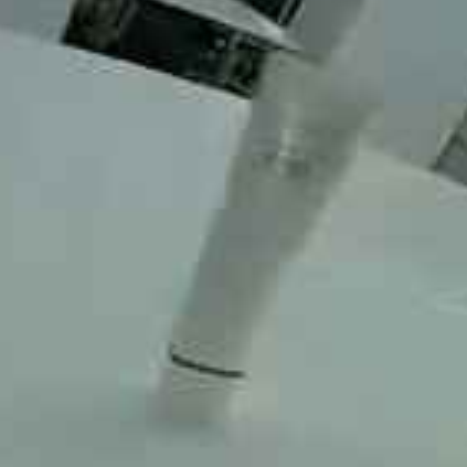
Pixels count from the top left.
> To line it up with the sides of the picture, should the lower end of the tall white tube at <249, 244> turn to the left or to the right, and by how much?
turn it to the right by 23 degrees
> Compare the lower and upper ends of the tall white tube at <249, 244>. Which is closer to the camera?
the upper end
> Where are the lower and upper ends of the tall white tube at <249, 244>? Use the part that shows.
<180, 420> and <329, 72>
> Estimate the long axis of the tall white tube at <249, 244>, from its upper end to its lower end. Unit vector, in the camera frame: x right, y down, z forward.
(-0.36, 0.88, 0.33)
